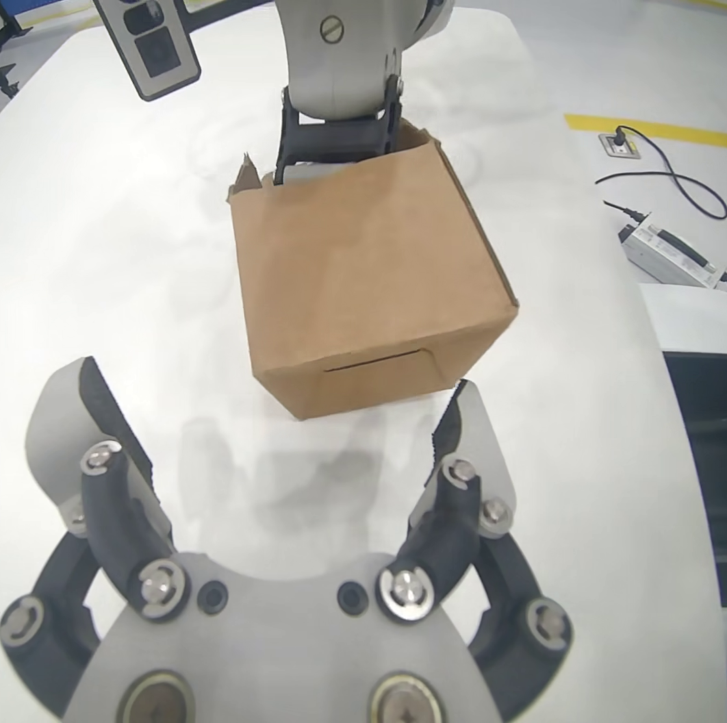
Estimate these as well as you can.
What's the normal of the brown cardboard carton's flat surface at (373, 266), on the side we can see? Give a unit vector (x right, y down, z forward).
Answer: (0.04, -0.34, -0.94)
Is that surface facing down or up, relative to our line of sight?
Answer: Up
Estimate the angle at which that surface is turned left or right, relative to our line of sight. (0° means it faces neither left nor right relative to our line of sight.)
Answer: 3 deg right
